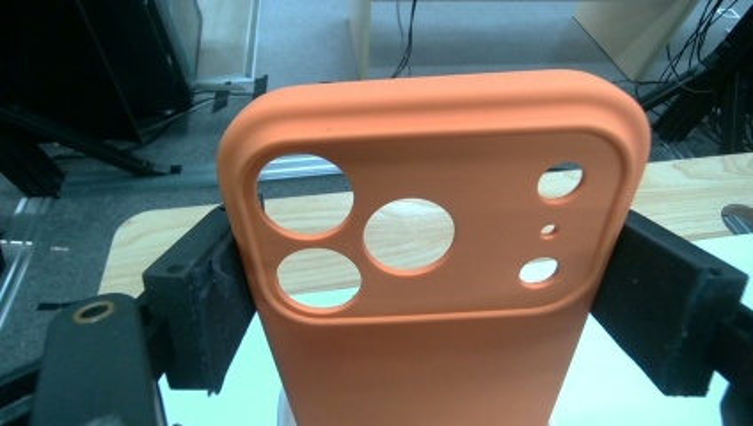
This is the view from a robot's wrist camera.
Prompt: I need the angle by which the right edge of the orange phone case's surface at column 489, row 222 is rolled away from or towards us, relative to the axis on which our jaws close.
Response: 0°

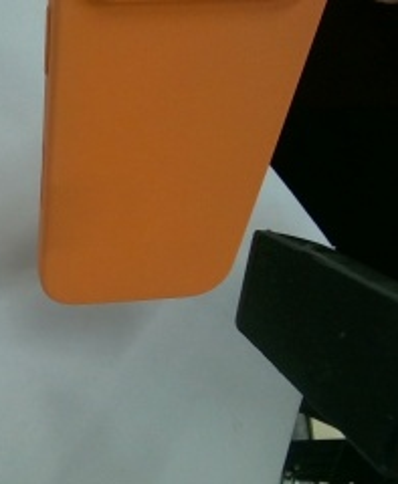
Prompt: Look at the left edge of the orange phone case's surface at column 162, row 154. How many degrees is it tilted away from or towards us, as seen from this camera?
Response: towards us by 26°

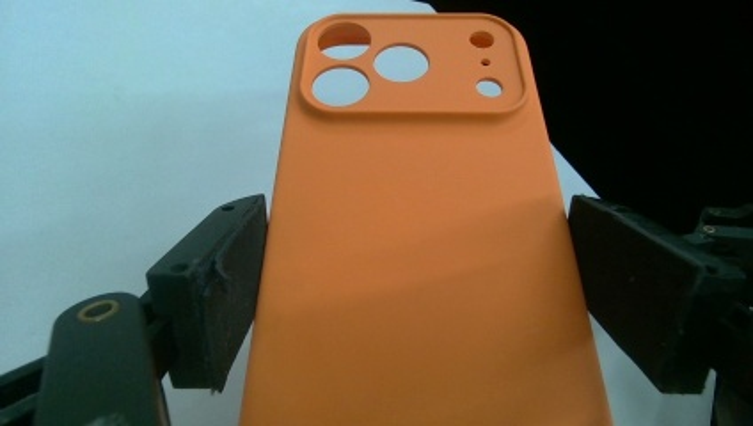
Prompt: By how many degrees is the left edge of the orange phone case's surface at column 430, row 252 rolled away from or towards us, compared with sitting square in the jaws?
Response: away from us by 1°

